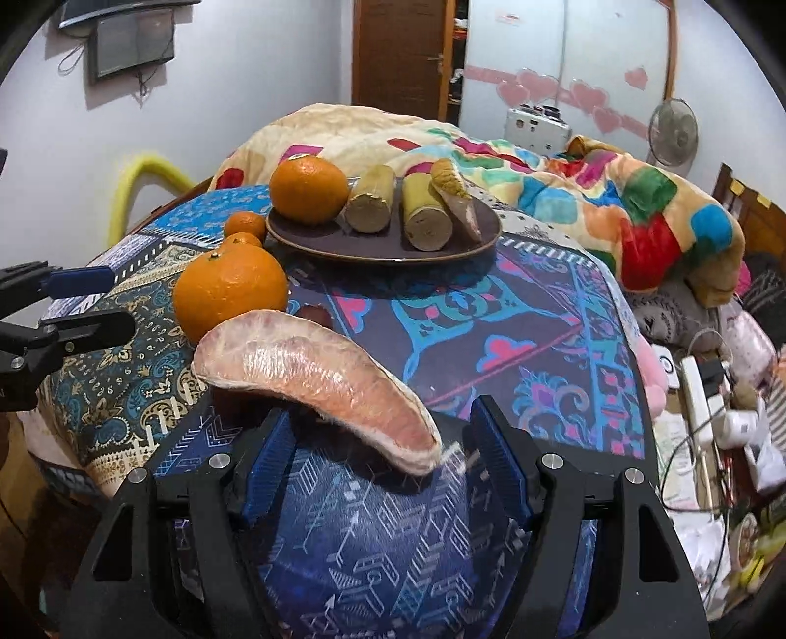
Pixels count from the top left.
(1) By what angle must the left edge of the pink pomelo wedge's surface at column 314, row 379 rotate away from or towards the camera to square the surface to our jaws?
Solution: Turn it 9° away from the camera.
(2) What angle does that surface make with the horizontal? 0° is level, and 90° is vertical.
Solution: 13°.
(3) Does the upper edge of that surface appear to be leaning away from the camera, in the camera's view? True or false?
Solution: True.
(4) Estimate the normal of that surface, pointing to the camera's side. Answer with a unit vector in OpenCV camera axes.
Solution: [0.18, -0.58, -0.79]
